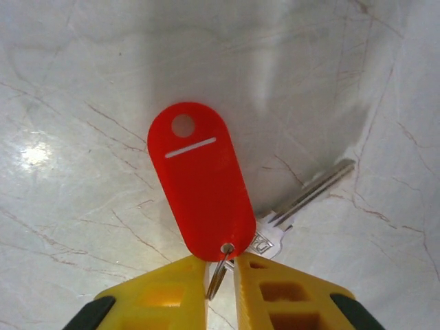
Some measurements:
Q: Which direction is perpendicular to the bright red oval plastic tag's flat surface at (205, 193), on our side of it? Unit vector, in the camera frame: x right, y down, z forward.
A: x=0.09, y=0.24, z=-0.97
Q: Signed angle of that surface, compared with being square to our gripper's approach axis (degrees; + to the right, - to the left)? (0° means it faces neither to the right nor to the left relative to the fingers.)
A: 5
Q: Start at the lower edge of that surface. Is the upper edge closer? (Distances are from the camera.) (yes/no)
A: yes
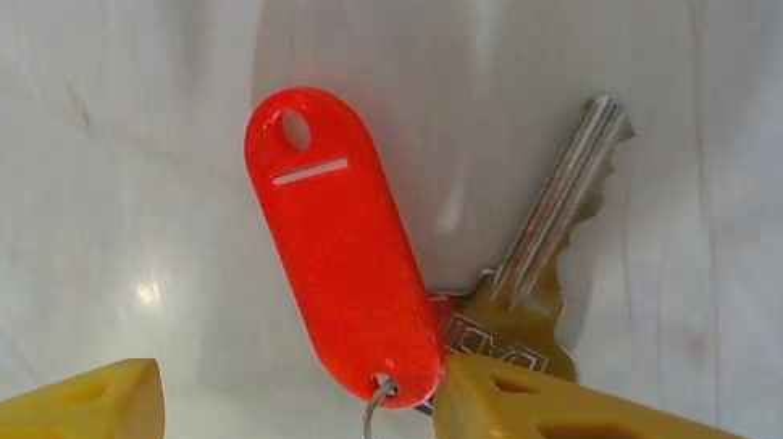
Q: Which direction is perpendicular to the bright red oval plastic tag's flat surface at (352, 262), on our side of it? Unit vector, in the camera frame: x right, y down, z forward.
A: x=-0.09, y=0.27, z=-0.96
